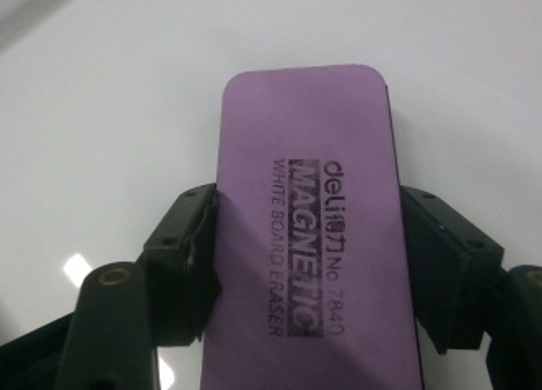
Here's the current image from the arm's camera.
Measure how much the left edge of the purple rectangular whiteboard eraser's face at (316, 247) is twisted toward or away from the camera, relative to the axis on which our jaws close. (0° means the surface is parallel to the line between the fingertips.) away by 7 degrees
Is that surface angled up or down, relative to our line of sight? up
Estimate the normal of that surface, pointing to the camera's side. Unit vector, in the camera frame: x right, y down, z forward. x=-0.11, y=-0.29, z=-0.95
